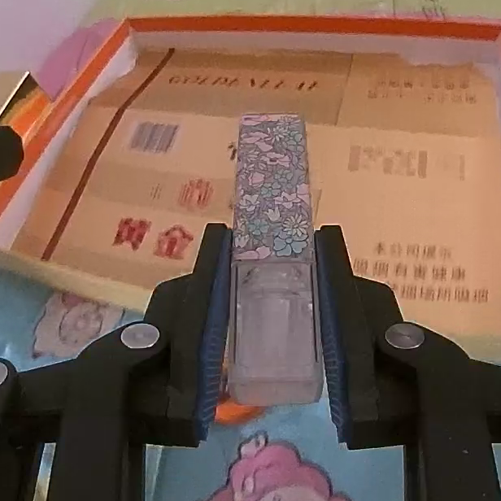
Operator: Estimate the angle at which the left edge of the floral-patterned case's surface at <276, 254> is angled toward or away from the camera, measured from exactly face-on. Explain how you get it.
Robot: Normal (right, down, forward): [-0.17, -0.50, -0.85]
Result: Away by 9°.
